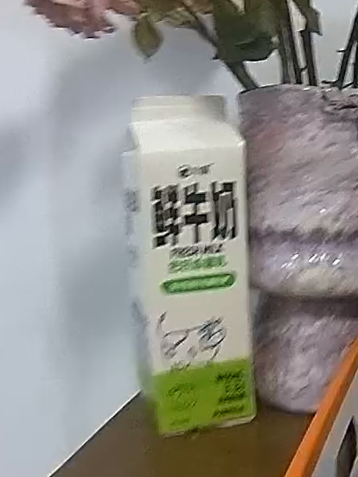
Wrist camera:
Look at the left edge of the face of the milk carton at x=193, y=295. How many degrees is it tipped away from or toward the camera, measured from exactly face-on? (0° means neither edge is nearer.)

15° toward the camera

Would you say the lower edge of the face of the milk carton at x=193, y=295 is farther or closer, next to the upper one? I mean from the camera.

Farther

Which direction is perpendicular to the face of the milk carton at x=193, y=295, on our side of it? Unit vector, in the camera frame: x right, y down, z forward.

[0.23, 0.11, -0.97]

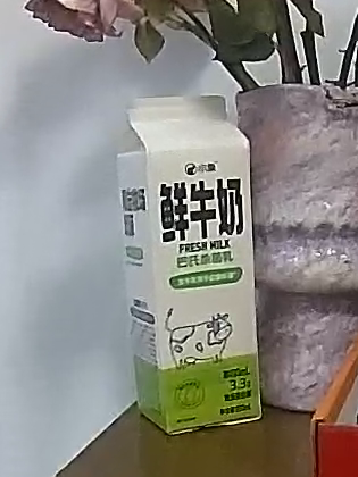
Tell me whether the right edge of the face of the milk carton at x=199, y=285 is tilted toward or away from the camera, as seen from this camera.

Away from the camera

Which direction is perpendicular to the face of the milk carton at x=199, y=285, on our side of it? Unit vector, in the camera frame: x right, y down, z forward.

[0.31, 0.05, -0.95]

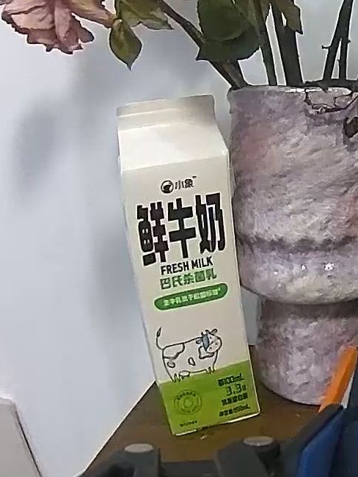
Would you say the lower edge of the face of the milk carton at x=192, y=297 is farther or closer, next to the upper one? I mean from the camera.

Farther

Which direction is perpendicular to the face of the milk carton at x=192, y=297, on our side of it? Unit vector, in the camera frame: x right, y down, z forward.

[0.13, 0.25, -0.96]

